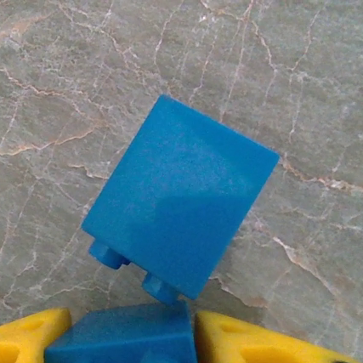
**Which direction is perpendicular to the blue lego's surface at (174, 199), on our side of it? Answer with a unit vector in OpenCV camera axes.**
(0.00, -0.18, -0.98)

